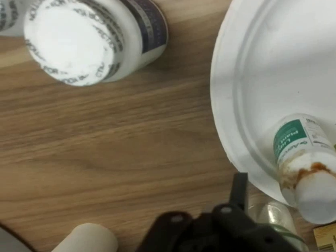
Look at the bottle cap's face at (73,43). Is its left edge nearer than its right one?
no

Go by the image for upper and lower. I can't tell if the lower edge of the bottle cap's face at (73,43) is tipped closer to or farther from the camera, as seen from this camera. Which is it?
farther from the camera

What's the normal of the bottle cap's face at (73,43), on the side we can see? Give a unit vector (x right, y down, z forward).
[-0.26, 0.39, -0.89]

